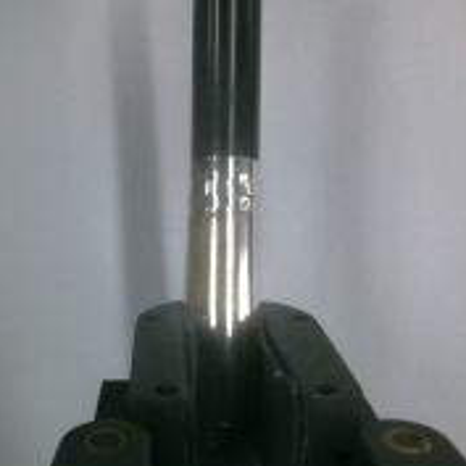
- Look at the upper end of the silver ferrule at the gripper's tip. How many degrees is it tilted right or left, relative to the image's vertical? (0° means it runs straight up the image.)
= right by 2 degrees
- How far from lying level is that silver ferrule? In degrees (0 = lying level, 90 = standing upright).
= 19 degrees
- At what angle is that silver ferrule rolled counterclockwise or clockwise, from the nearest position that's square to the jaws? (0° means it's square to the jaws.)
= clockwise by 1 degree
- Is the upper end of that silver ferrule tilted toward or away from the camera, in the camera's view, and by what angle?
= toward by 2 degrees
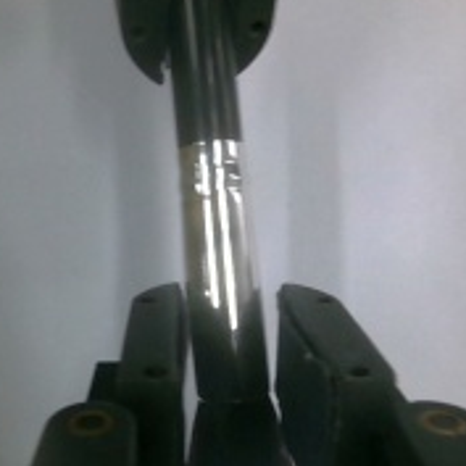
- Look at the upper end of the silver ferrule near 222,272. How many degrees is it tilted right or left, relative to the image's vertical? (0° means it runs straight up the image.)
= left by 8 degrees
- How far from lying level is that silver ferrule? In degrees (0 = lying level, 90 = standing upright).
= 5 degrees
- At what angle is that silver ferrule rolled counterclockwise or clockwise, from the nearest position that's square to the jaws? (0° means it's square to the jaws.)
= counterclockwise by 8 degrees
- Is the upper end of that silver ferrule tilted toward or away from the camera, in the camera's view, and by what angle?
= away by 4 degrees
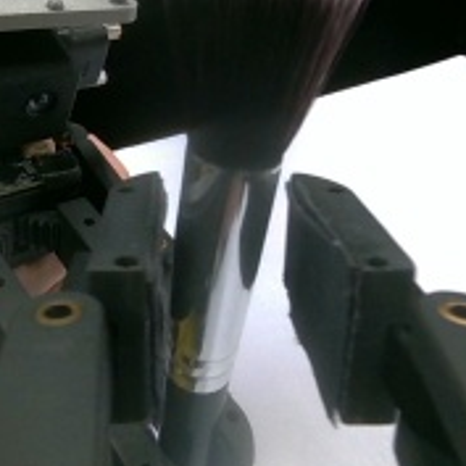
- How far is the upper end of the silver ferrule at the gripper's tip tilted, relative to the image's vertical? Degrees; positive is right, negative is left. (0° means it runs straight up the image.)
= 10
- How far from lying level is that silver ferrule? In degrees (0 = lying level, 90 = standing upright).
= 73 degrees
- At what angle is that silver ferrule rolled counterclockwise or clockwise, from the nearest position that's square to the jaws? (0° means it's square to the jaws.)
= clockwise by 6 degrees
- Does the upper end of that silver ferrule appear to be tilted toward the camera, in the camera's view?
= yes
